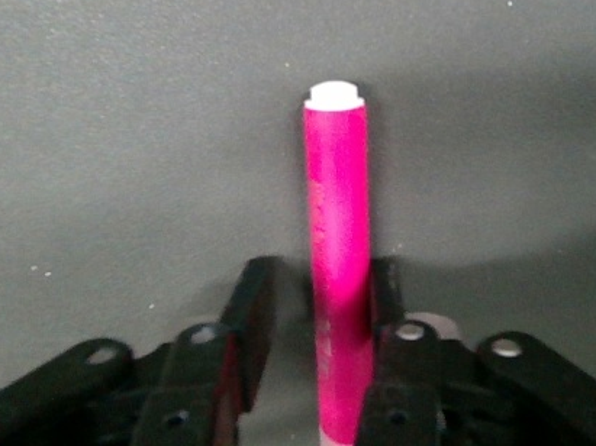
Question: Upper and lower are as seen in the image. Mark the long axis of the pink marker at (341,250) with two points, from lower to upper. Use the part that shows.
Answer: (347,445) and (336,81)

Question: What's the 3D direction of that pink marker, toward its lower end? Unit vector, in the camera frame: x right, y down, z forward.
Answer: x=0.05, y=0.93, z=0.38

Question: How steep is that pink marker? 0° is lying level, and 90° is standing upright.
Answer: 3 deg

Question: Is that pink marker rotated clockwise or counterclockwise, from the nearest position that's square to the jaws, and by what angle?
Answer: 0 deg

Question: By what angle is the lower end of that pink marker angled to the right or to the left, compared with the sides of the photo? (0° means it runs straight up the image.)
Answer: to the right by 2 deg

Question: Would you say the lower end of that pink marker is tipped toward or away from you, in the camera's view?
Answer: away from me

